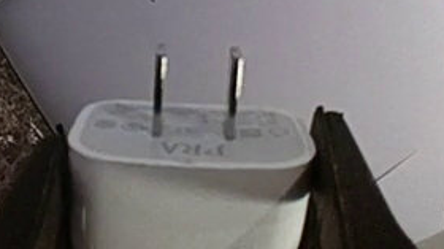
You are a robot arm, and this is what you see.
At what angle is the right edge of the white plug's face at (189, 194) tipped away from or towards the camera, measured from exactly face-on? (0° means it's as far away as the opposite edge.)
4 degrees away.

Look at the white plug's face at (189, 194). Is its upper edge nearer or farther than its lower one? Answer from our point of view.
Nearer.

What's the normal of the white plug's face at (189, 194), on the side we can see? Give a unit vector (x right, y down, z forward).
x=0.12, y=0.42, z=-0.90

